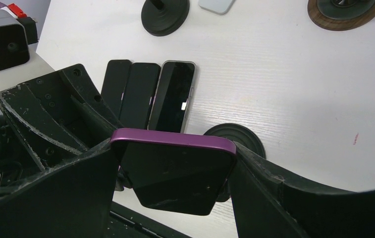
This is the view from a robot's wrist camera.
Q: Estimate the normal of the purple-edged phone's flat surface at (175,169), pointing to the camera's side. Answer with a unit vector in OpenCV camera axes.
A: (-0.06, 0.71, -0.70)
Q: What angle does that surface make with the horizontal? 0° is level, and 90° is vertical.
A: 57°
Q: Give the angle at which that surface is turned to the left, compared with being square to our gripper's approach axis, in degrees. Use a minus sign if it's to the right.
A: 6
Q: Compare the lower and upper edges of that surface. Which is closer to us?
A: upper
